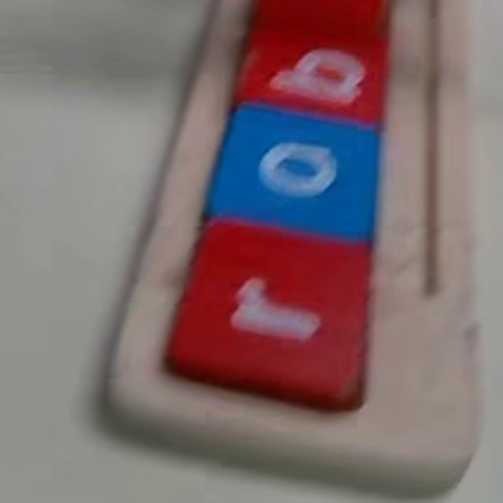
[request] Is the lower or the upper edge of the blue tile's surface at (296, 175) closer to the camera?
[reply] Lower.
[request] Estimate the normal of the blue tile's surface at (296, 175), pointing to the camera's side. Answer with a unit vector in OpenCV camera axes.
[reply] (0.10, -0.62, -0.78)
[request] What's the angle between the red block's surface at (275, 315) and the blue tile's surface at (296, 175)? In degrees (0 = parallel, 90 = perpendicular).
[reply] 1 degree.
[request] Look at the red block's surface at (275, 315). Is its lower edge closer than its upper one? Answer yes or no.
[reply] Yes.
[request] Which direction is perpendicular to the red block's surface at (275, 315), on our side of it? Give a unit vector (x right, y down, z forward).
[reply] (0.11, -0.61, -0.79)
